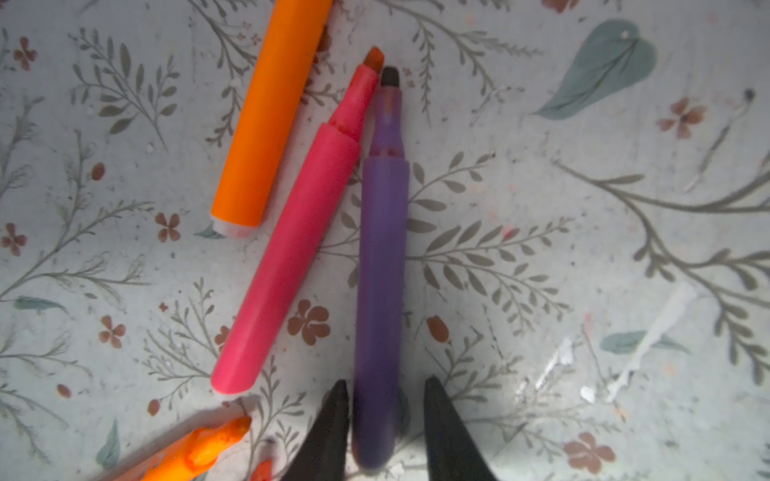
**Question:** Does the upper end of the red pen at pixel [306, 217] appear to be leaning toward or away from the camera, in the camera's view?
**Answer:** Toward the camera

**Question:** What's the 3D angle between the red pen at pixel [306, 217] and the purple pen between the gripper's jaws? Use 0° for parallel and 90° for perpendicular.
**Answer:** 25°

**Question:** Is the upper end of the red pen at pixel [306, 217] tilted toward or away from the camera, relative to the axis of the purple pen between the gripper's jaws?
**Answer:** Toward the camera

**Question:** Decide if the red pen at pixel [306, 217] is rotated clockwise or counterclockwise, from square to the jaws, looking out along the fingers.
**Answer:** Clockwise

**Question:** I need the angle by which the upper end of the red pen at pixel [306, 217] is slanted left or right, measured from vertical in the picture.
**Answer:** 24° right

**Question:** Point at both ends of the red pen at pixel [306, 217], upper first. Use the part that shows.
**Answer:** [379, 50] and [228, 394]

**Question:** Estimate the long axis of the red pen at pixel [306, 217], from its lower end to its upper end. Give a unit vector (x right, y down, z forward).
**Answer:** (0.46, -0.88, -0.14)

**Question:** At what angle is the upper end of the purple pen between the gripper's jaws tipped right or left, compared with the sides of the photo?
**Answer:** 2° right

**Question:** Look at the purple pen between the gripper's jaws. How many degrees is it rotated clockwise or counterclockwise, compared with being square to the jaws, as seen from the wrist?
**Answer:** 3° clockwise

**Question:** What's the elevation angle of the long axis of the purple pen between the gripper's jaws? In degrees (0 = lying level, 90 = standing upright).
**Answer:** 2°

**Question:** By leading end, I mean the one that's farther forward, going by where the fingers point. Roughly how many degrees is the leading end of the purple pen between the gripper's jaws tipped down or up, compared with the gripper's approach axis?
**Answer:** 67° up

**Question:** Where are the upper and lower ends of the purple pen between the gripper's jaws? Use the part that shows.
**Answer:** [390, 66] and [373, 472]

